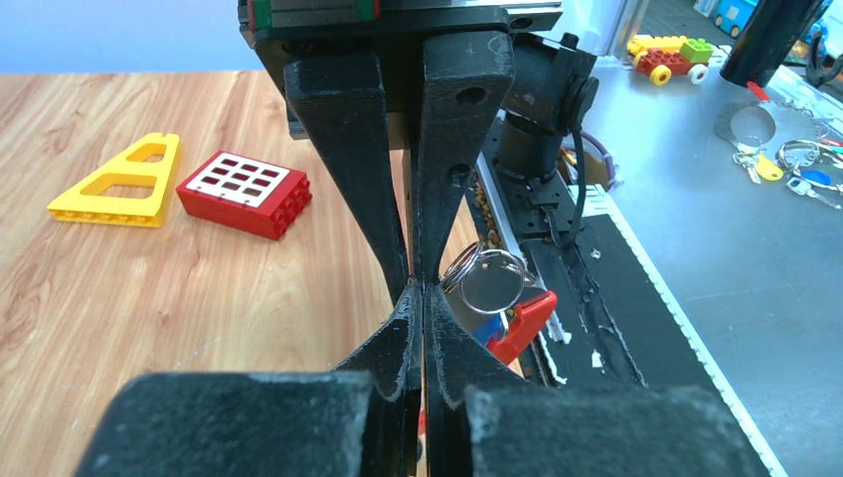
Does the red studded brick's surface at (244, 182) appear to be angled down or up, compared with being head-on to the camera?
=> up
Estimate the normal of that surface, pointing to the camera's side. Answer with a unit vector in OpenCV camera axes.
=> [0.05, -0.68, -0.73]
